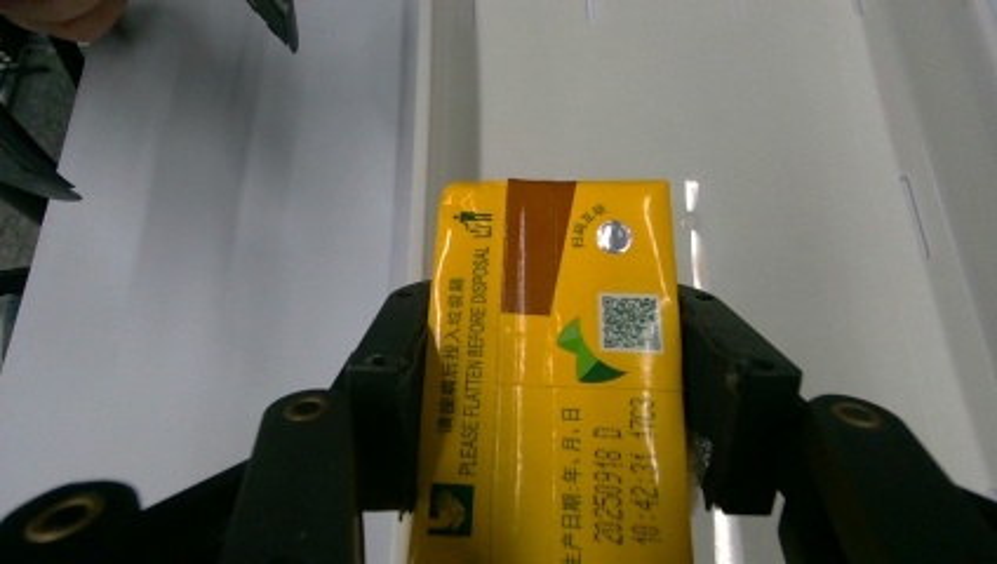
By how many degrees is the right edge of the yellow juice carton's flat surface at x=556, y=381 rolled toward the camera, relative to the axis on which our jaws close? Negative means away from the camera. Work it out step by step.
Normal (right, down, forward): x=-0.03, y=-0.27, z=-0.96
Line between the fingertips: x=1.00, y=0.01, z=0.01
Result: 2
